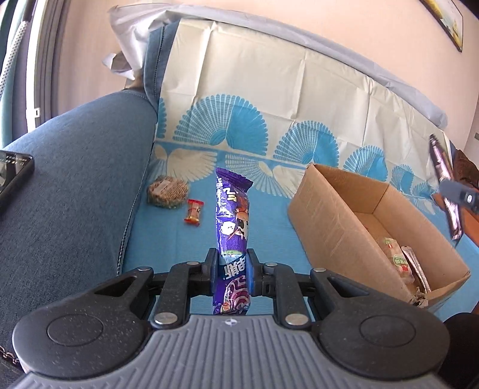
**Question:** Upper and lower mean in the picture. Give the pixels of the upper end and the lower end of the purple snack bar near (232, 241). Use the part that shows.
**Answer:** (233, 167) and (232, 315)

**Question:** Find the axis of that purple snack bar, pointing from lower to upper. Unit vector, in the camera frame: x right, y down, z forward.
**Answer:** (-0.01, -0.91, 0.42)

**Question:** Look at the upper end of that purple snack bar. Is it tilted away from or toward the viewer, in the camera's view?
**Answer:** Away.

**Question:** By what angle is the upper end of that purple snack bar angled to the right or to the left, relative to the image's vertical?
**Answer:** 0 degrees.

